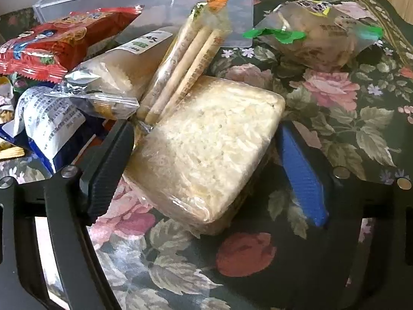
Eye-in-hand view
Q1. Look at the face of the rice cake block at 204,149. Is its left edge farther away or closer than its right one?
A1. farther away

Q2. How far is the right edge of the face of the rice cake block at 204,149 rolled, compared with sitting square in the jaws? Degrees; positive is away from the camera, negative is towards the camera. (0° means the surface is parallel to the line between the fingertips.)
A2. -11

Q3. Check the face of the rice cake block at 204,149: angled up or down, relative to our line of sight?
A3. up

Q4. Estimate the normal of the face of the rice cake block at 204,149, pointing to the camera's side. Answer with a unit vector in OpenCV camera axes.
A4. x=-0.17, y=-0.50, z=-0.85

